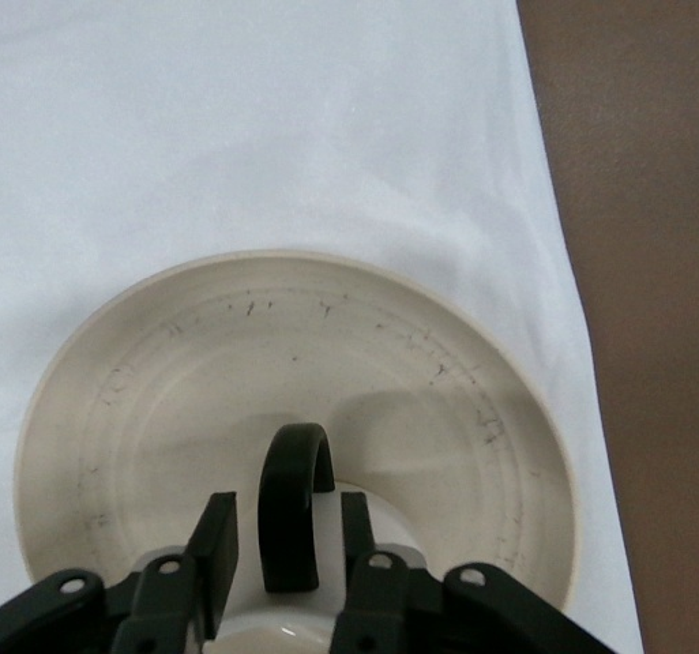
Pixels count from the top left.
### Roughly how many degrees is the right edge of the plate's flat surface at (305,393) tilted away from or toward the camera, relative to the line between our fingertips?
7° toward

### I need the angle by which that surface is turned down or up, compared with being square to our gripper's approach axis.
4° down

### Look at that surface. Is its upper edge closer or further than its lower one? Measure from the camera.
closer

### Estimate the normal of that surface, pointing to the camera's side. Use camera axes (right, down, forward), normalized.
[-0.06, 0.18, -0.98]

